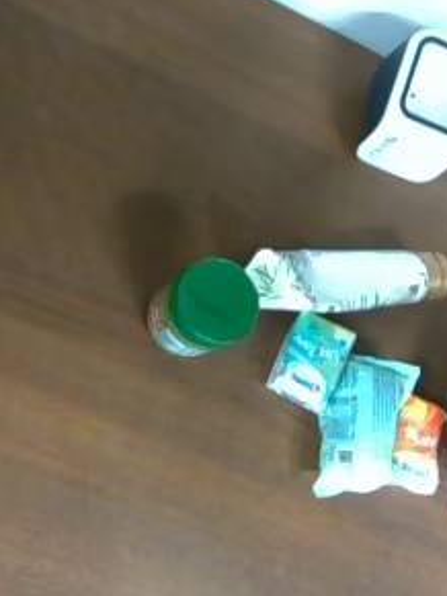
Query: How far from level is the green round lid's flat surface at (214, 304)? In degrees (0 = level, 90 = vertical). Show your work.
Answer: Normal (right, down, forward): x=0.36, y=-0.19, z=-0.91
Up: x=0.39, y=-0.21, z=-0.90
Result: 2 degrees
